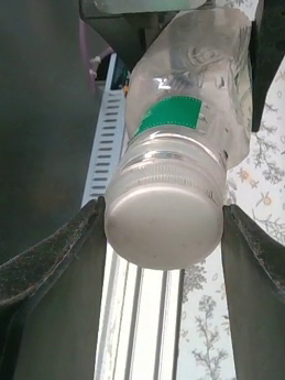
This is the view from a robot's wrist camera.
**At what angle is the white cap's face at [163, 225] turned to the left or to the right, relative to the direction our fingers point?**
left by 1 degree

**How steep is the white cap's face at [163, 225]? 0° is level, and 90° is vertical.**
60 degrees

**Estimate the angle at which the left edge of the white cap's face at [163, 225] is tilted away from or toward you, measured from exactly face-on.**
away by 3 degrees

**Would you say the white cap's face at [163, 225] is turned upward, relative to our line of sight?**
no

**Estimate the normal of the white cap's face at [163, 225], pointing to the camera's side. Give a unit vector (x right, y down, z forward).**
x=-0.08, y=0.57, z=-0.81

